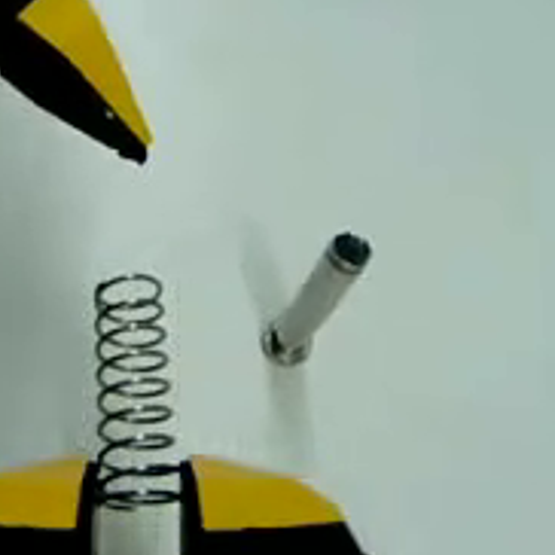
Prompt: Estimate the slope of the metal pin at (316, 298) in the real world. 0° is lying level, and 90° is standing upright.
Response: 90°.

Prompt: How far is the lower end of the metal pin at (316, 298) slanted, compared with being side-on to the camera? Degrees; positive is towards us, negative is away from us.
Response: -56

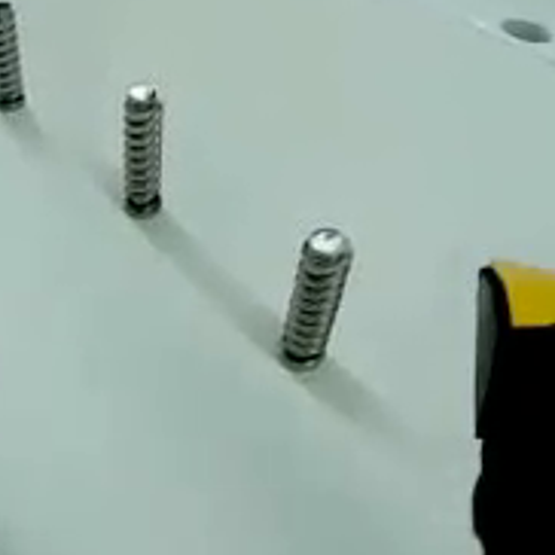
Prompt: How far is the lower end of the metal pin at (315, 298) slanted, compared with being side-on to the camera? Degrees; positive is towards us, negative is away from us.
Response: -48

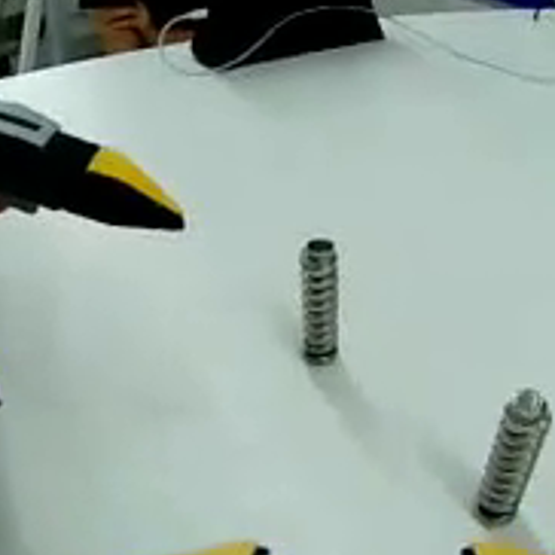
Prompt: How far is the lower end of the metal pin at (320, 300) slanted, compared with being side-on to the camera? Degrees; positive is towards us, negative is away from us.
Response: -40

